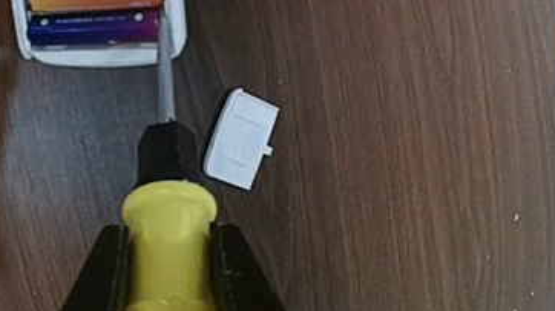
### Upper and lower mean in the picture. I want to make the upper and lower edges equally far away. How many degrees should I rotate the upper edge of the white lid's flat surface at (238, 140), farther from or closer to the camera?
Turn it 7° farther from the camera

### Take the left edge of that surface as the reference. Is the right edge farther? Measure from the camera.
Yes

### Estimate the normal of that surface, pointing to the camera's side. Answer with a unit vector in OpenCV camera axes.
(0.61, 0.13, -0.78)

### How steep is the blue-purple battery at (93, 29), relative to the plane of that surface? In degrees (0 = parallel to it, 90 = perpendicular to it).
35°

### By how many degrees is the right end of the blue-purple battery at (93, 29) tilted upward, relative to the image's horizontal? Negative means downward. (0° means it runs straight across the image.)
3

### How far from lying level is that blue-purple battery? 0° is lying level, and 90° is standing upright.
34°

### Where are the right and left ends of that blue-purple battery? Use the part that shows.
(159, 25) and (27, 32)

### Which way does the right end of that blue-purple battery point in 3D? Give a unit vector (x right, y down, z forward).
(1.00, -0.05, 0.03)

